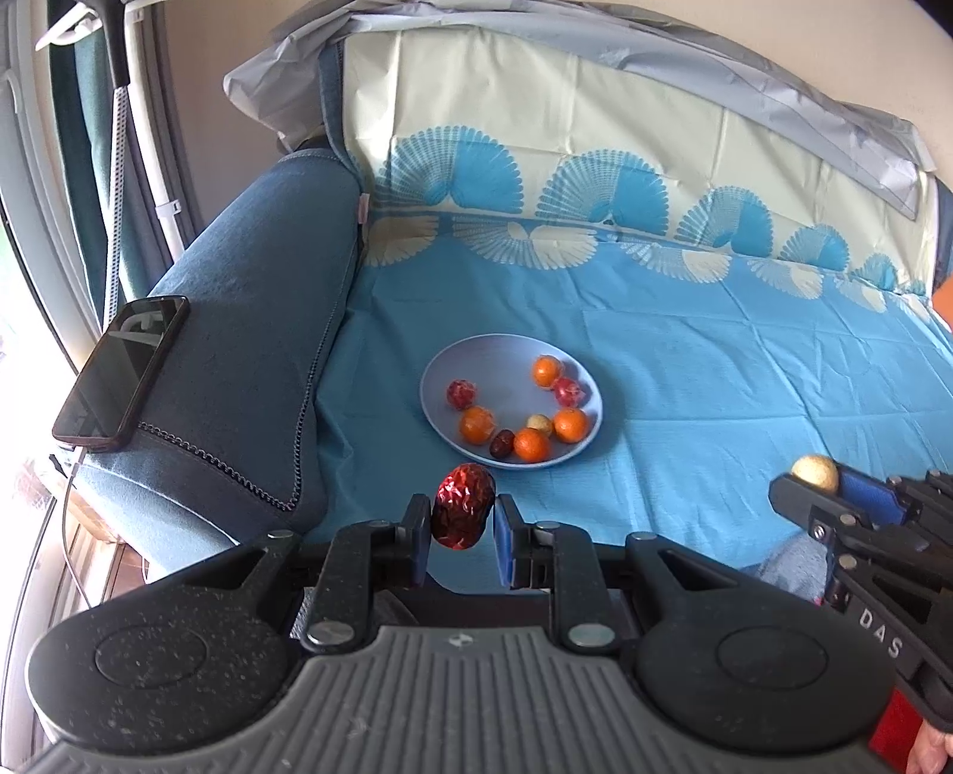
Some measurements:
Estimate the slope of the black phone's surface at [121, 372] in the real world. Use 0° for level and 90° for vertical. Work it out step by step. Normal (right, down, forward): x=0.15, y=-0.70, z=-0.70
Up: x=0.04, y=-0.69, z=-0.72
Result: 6 degrees.
